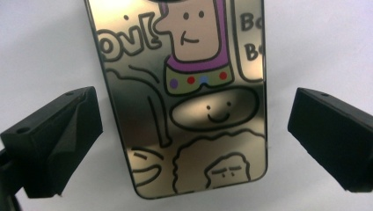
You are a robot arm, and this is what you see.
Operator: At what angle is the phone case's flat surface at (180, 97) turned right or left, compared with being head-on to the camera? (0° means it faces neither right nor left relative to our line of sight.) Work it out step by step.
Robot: Normal (right, down, forward): [0.08, 0.26, -0.96]
Result: right by 3 degrees
